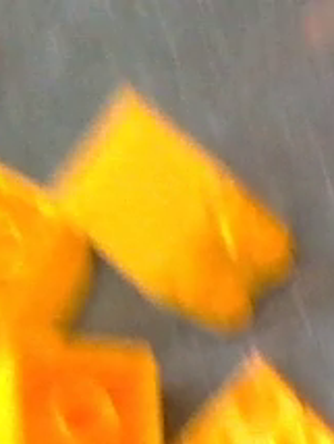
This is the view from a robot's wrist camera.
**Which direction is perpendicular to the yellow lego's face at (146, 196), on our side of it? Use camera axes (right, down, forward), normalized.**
[-0.53, -0.35, -0.78]

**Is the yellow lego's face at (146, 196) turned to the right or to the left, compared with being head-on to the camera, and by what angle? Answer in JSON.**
{"direction": "left", "degrees": 36}

